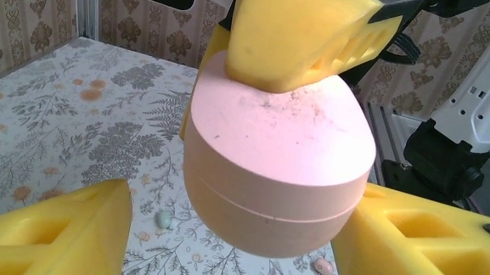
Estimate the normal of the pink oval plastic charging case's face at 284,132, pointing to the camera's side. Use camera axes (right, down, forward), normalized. (0.23, -0.65, -0.72)
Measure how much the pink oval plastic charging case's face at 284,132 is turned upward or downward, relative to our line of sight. Upward by 44 degrees
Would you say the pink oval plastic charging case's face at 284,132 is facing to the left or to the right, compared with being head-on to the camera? To the right
